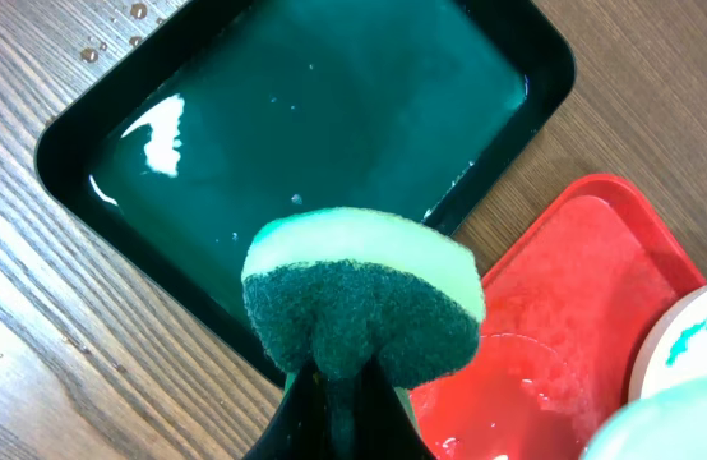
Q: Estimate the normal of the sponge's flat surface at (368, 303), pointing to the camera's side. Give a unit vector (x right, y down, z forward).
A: x=0.00, y=0.58, z=-0.82
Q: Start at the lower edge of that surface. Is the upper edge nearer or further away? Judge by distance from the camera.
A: Nearer.
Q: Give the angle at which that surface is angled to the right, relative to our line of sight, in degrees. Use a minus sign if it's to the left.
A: 2
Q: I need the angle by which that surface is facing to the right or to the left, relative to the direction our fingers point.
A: To the left by 1°.
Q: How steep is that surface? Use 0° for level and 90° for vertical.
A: 39°.
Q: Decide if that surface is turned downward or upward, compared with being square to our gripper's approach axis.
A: Downward.
